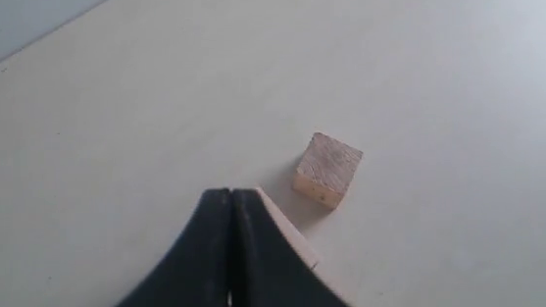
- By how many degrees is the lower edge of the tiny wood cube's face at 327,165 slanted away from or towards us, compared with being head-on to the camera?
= 19 degrees towards us.
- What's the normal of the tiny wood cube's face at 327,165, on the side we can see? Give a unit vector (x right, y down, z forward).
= x=0.07, y=-0.34, z=-0.94
